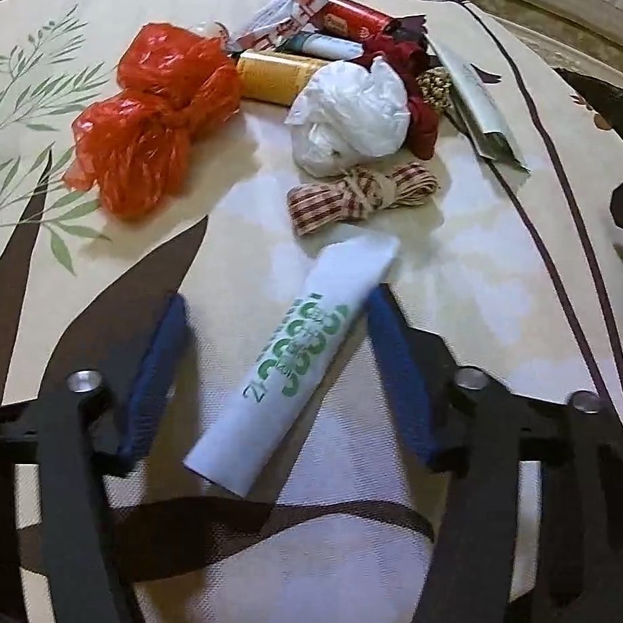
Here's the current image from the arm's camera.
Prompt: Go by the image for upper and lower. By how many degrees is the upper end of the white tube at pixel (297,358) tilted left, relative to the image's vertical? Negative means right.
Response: -32

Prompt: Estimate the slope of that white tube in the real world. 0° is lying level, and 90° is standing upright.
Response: 5°

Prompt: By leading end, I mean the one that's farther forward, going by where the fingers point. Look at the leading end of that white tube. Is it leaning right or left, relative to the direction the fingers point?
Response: Right

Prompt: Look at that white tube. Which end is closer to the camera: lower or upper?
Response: Lower

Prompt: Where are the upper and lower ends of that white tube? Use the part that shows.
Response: (374,224) and (212,484)

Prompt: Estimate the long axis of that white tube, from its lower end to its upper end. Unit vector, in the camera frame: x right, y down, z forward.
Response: (0.46, -0.75, 0.47)

